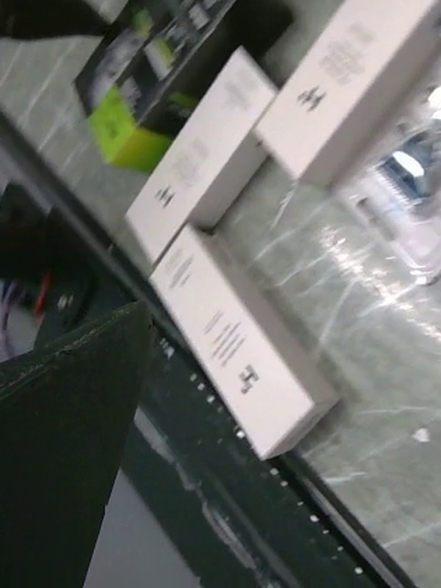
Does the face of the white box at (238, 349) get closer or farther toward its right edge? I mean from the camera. closer
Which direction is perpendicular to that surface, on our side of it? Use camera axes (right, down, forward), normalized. (-0.70, -0.02, -0.71)
